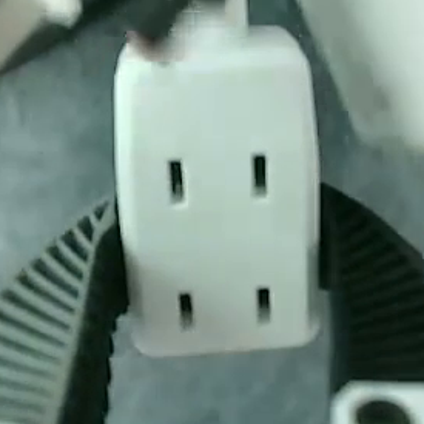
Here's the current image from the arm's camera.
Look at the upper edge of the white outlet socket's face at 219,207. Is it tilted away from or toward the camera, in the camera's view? Toward
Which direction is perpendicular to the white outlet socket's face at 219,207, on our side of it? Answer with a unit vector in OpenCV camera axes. x=0.00, y=0.46, z=-0.89
